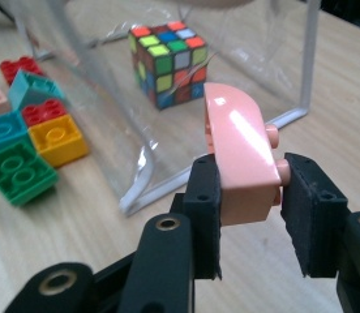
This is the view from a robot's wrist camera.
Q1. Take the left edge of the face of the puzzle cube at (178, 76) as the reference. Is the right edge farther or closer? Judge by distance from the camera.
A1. farther

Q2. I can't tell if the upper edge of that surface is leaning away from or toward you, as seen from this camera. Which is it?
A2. toward me

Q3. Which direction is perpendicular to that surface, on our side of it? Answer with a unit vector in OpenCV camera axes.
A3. [0.42, 0.66, -0.62]

